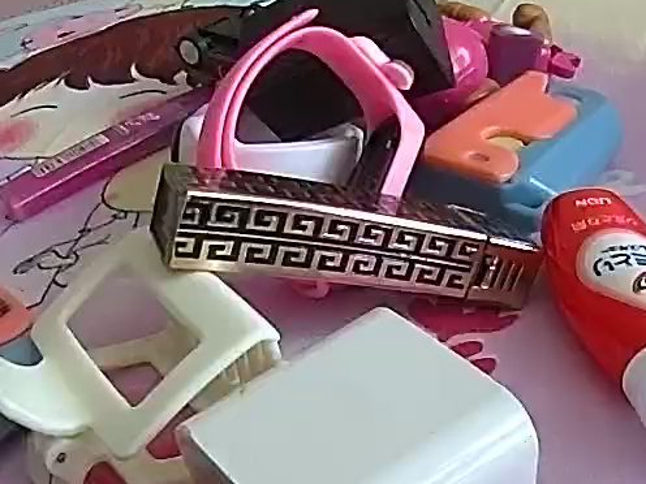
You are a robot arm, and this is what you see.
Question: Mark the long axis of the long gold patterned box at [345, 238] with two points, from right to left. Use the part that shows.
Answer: [537, 275] and [152, 214]

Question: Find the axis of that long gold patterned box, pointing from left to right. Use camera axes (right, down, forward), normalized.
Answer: [0.91, 0.15, 0.38]

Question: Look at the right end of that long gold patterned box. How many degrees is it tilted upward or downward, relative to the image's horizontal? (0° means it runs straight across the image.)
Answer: 9 degrees downward.

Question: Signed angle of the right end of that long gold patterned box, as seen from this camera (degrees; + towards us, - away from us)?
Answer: -25

